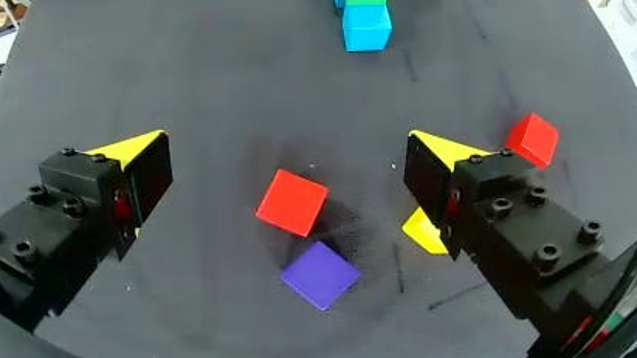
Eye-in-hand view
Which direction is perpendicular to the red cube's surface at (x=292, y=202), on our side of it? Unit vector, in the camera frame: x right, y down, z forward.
[0.07, -0.19, -0.98]
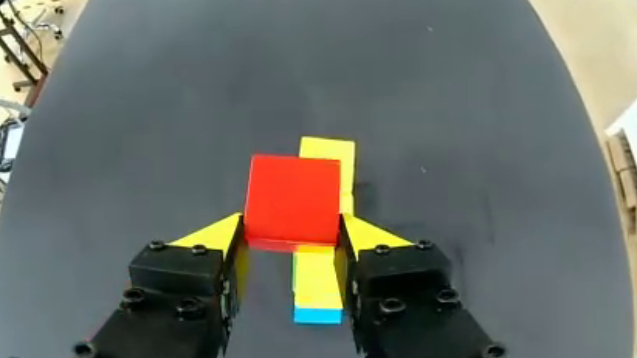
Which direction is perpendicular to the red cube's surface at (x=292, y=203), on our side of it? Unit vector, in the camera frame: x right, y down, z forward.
[0.05, -0.29, -0.95]
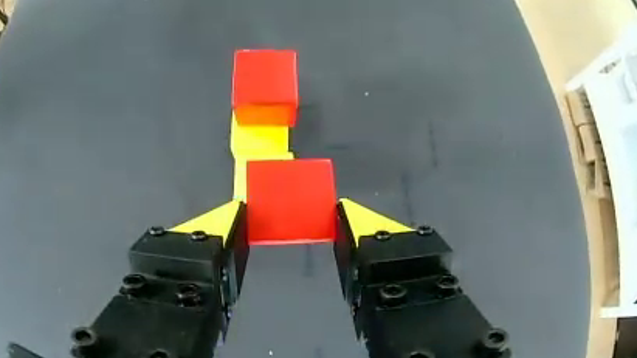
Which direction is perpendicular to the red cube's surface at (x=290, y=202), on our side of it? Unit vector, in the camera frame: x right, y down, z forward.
[0.09, -0.16, -0.98]
